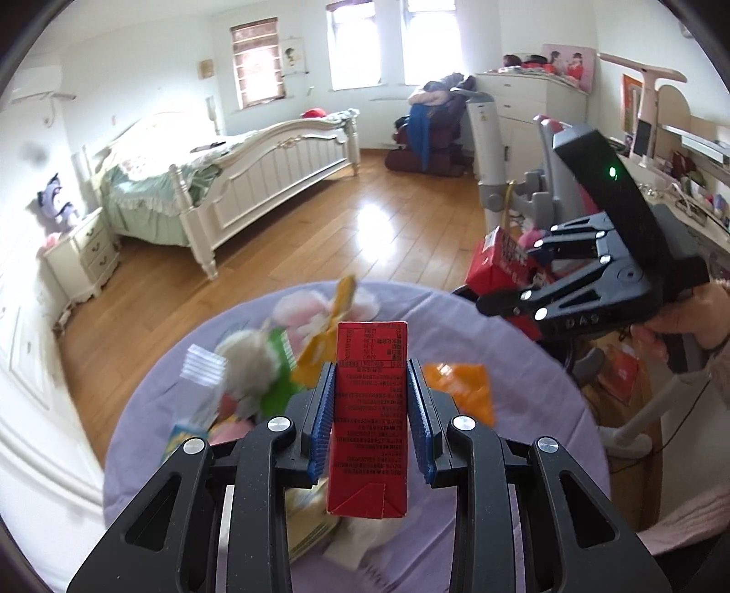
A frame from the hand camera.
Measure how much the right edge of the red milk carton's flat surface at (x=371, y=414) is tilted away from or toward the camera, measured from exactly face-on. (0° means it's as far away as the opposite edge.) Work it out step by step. Normal (right, down, forward): x=-0.11, y=-0.42, z=-0.90
Result: toward the camera by 5°
